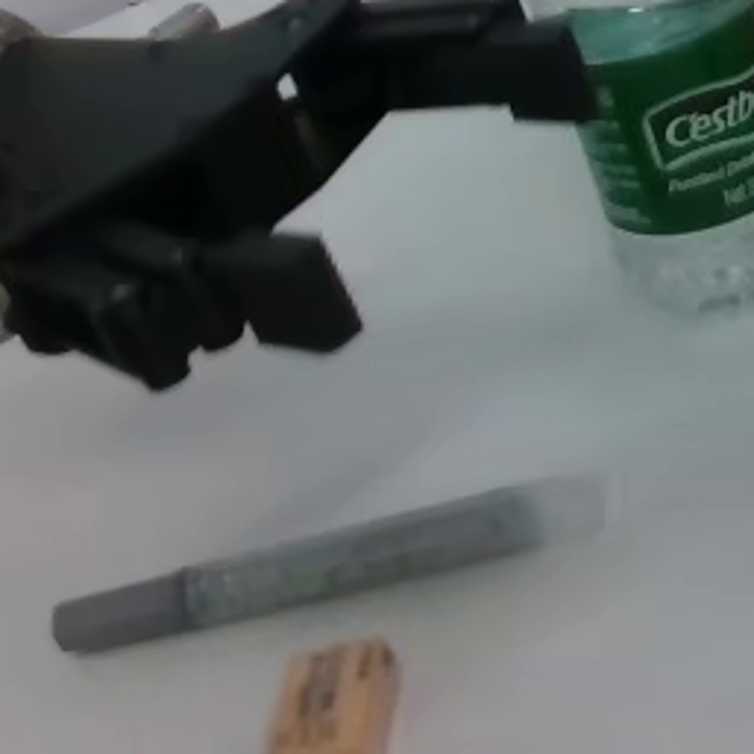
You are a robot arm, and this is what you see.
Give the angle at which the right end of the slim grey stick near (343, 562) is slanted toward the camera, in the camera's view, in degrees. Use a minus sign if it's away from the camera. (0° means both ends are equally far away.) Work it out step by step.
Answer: Ends: right (607, 498); left (53, 631)
Axis, left to right (right, down, forward): [0.94, -0.20, -0.26]
Result: 18
